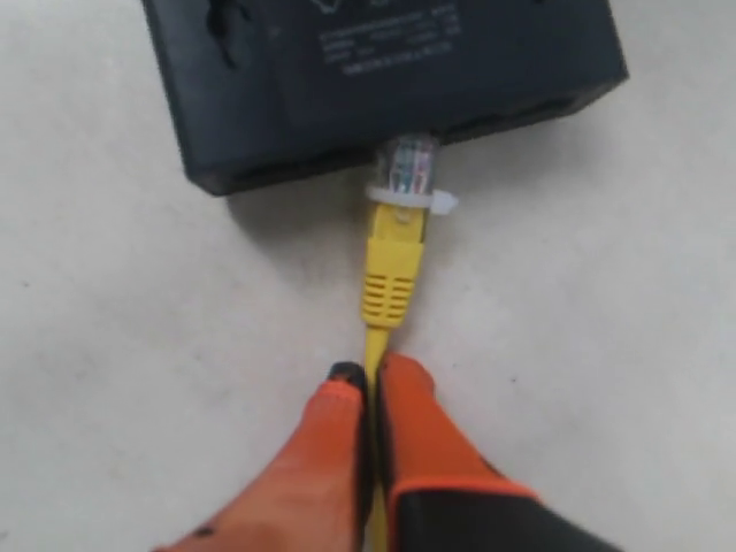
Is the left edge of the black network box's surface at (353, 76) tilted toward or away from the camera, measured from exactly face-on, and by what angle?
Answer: toward by 4°
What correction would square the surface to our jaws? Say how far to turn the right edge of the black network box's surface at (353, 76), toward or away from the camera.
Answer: turn it toward the camera by 4°
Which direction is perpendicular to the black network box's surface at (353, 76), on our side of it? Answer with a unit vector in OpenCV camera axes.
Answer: x=0.09, y=0.06, z=-0.99
